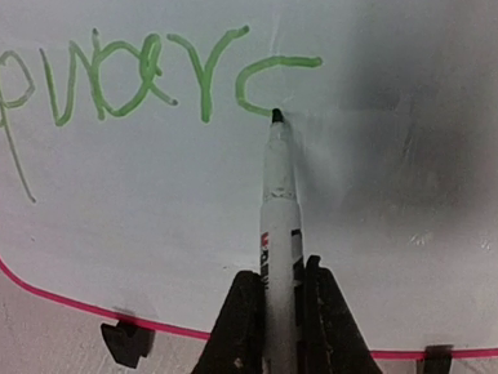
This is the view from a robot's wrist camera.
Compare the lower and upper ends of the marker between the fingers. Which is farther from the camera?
The upper end
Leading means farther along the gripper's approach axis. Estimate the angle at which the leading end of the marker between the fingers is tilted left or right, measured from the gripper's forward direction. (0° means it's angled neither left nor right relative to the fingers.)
Left by 1°
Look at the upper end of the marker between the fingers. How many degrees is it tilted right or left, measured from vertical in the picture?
Left by 2°
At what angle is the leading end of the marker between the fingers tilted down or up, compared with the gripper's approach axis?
Up by 2°
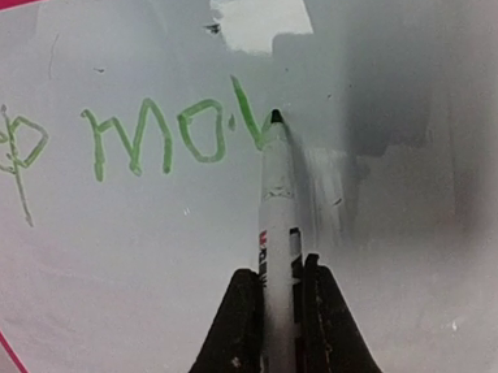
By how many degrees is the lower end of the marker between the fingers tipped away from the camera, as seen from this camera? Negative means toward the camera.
-51
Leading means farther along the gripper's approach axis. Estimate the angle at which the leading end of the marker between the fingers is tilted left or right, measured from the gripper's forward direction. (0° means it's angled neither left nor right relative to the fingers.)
Left by 1°
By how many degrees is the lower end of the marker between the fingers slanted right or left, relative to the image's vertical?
Right by 1°
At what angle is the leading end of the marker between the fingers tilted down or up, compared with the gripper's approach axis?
Down by 5°
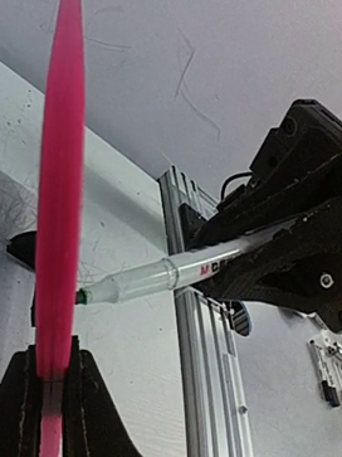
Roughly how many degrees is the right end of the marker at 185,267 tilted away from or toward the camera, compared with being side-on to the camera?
Away from the camera by 41°
